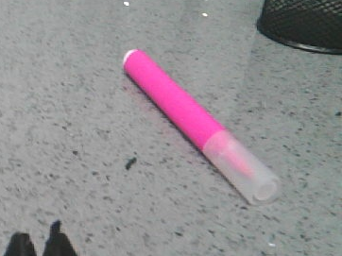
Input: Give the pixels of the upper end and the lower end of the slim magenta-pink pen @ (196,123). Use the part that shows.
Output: (126,53) and (273,200)
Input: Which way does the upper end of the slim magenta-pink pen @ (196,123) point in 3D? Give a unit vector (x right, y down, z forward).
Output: [-0.48, -0.56, 0.68]
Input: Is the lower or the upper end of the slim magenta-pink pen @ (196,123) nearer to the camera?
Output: Lower.
